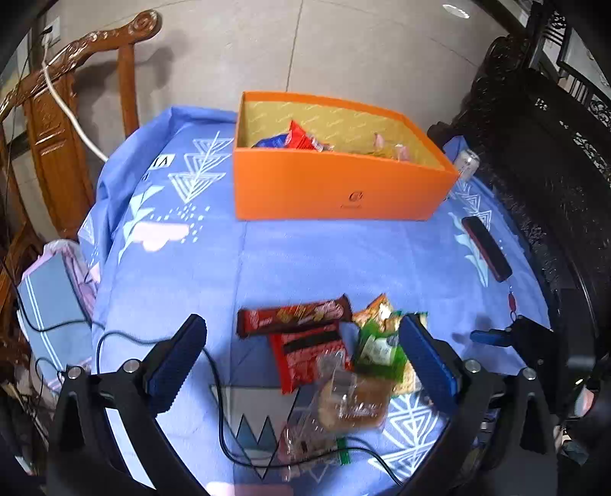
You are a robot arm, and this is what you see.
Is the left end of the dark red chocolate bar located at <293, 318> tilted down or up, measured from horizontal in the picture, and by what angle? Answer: Down by 9 degrees
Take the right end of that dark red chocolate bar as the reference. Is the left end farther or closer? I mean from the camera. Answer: Closer
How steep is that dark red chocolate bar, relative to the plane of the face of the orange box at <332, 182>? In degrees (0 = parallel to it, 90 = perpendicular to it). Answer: 4 degrees
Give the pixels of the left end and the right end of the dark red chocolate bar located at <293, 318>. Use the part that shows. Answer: <236, 326> and <350, 307>
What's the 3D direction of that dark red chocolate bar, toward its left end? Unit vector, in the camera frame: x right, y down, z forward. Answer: (-0.96, 0.10, -0.28)
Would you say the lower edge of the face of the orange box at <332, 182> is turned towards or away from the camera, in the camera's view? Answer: Away
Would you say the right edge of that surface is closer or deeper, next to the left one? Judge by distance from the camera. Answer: Deeper
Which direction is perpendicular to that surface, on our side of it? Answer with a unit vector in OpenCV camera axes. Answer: (0.16, 0.83, -0.54)
